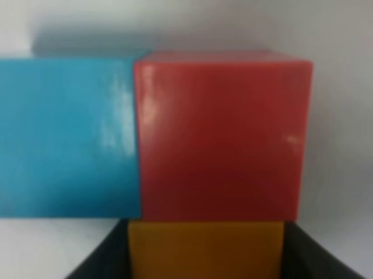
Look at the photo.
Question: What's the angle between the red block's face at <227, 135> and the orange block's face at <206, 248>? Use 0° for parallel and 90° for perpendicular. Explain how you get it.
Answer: Normal (right, down, forward): (0.00, 0.31, -0.95)
Other normal: (-0.01, 0.28, -0.96)
Result: 2°

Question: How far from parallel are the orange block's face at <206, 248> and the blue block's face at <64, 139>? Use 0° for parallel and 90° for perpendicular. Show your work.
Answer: Normal (right, down, forward): (-0.01, 0.28, -0.96)
Other normal: (-0.02, 0.28, -0.96)
Result: 1°

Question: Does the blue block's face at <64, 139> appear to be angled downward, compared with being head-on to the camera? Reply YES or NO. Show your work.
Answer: Normal (right, down, forward): (-0.02, 0.28, -0.96)
Result: YES

